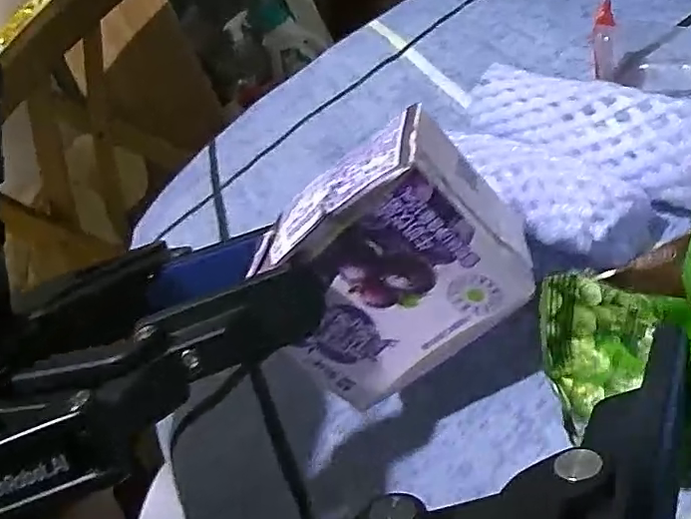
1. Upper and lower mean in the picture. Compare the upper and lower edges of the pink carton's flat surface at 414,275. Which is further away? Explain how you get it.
Normal (right, down, forward): [-0.16, 0.57, -0.81]
Result: Lower
